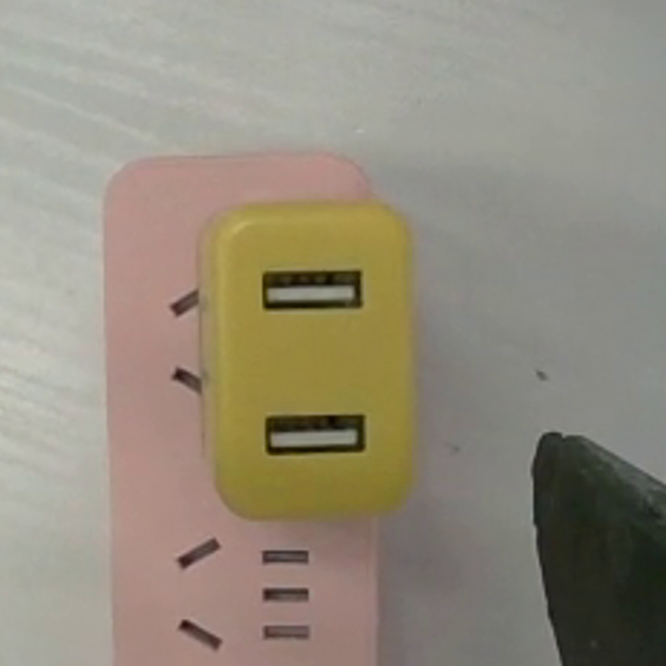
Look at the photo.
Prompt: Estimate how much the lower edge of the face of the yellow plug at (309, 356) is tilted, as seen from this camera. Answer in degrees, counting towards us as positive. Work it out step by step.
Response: Normal (right, down, forward): x=0.08, y=0.04, z=-1.00
Result: -3

